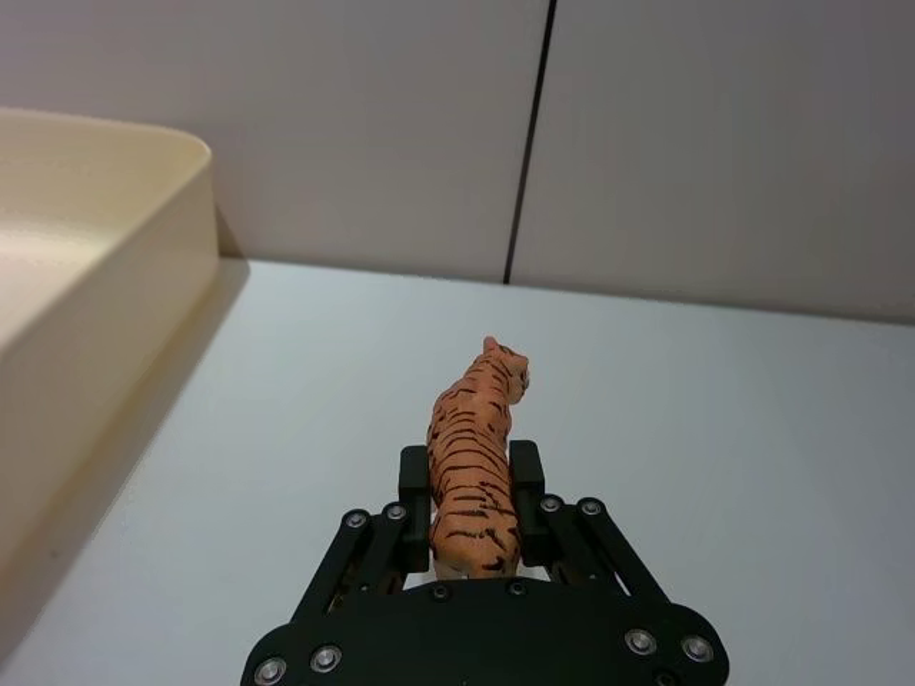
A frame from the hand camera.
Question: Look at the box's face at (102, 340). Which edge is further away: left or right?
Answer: The right edge

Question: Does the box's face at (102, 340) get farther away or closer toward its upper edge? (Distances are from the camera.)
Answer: Closer

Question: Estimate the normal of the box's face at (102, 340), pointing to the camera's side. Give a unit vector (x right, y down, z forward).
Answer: [0.98, 0.19, 0.11]

